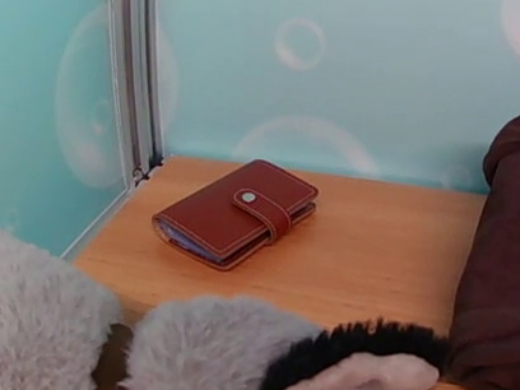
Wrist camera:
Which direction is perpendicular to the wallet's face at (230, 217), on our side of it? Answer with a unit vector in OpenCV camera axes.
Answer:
(-0.02, -0.84, -0.55)
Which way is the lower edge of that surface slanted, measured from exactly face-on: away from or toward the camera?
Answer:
Toward
